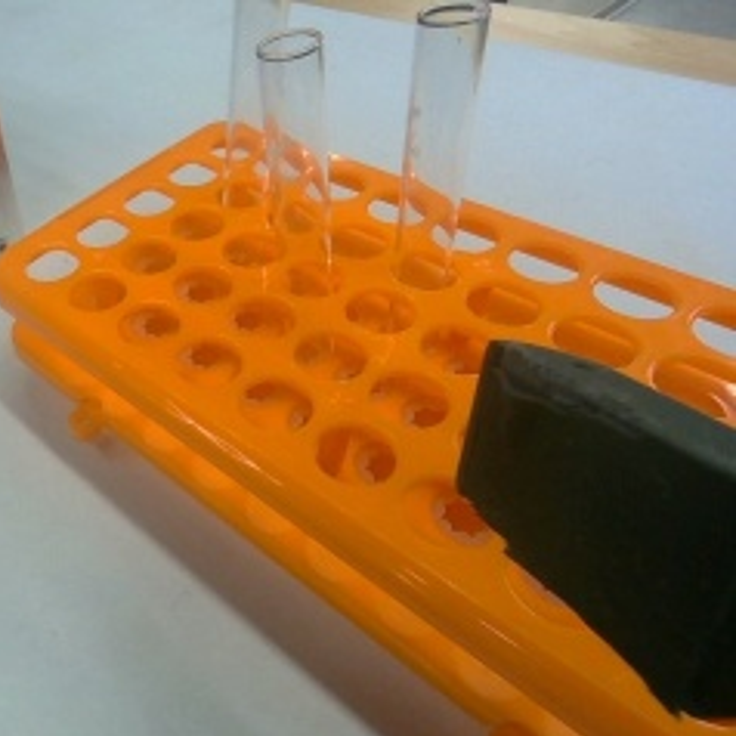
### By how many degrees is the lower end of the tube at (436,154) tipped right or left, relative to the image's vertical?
left by 7 degrees

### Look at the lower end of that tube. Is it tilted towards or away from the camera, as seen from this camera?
away

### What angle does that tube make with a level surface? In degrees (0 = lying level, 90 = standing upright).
83 degrees

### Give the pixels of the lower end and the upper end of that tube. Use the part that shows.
(420,288) and (454,3)

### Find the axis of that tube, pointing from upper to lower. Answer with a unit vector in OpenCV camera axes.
(-0.03, 0.66, 0.75)

